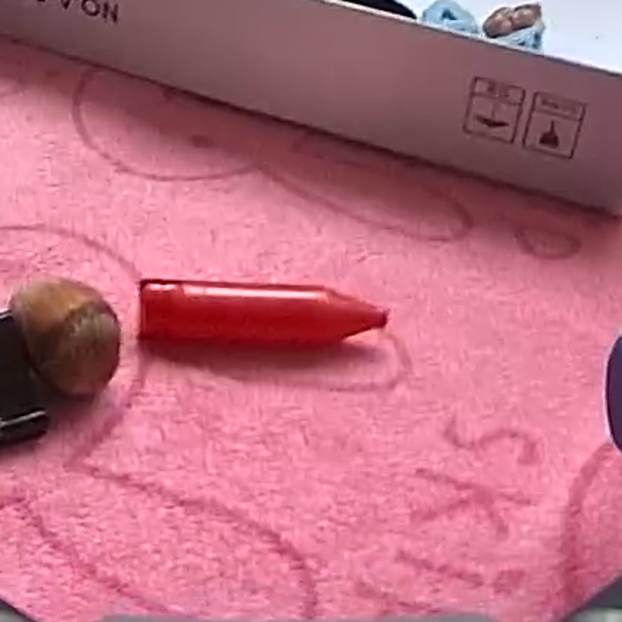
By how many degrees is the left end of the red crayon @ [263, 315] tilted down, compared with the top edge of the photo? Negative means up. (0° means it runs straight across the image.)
-2
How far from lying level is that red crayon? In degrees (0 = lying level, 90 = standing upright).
1 degree.
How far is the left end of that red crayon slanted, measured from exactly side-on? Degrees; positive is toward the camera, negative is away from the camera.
6
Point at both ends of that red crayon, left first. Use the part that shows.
[139, 309] and [387, 319]
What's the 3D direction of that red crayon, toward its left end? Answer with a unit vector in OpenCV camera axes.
(-0.99, -0.03, -0.15)
